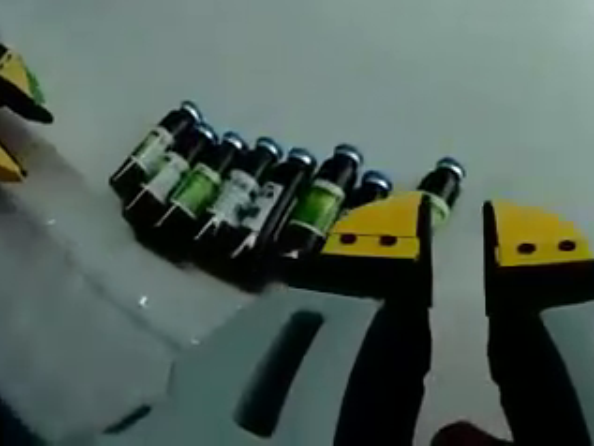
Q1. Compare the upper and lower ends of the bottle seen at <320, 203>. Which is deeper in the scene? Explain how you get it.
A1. Ends: upper <354, 148>; lower <287, 259>
Axis, lower to upper (right, down, forward): [0.50, -0.77, 0.40]
Result: Upper

